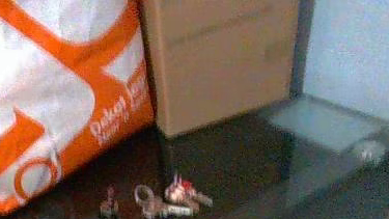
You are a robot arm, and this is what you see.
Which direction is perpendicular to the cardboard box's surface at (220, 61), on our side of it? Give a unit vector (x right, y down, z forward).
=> (0.44, 0.41, -0.80)
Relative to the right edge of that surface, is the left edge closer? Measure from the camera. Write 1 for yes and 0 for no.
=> 1
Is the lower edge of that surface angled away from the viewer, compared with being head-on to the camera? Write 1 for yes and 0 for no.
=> 1
